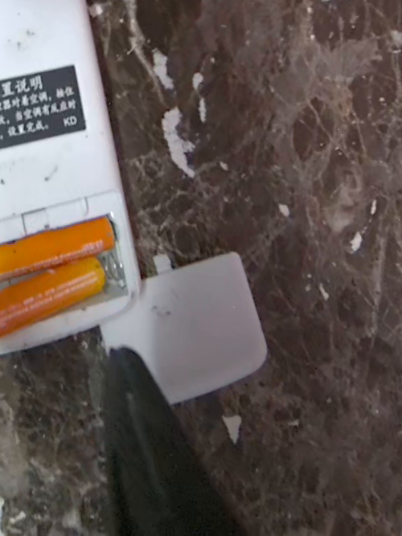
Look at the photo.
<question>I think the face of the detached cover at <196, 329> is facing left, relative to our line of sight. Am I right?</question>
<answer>No.</answer>
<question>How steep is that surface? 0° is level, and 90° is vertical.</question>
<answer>7 degrees.</answer>
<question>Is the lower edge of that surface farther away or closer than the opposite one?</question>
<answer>Farther away.</answer>
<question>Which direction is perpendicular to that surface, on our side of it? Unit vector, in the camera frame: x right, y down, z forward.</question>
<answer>x=0.43, y=0.13, z=-0.89</answer>
